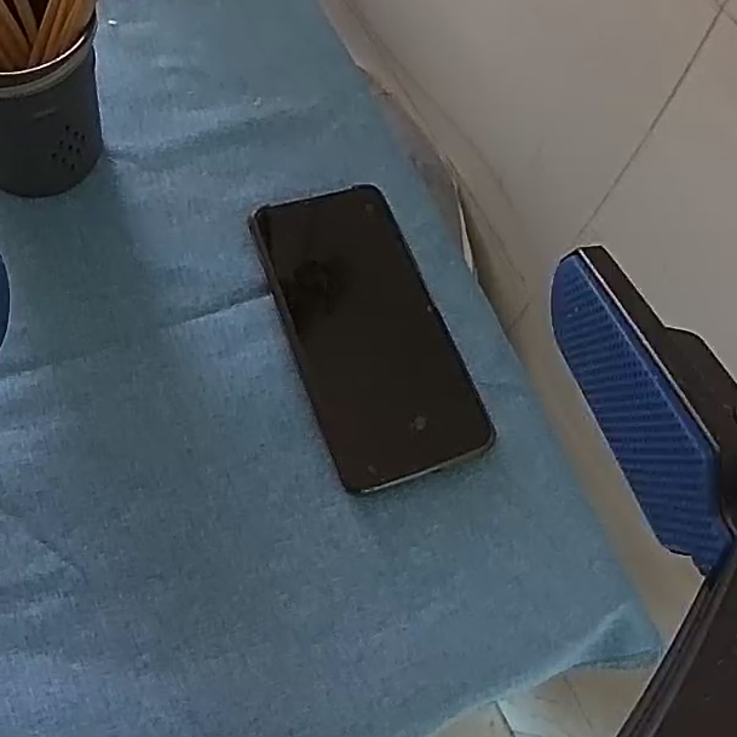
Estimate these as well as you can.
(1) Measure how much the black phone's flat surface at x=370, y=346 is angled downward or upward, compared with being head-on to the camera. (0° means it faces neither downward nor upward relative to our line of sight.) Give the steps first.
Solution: Normal (right, down, forward): [0.18, -0.37, -0.91]
Result: Upward by 24°
